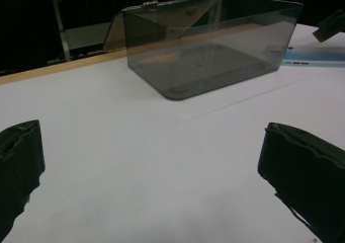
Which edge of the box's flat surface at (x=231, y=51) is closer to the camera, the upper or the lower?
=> Upper
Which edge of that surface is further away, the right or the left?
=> Right
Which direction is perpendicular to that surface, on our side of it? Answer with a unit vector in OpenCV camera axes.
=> [0.54, 0.53, -0.66]
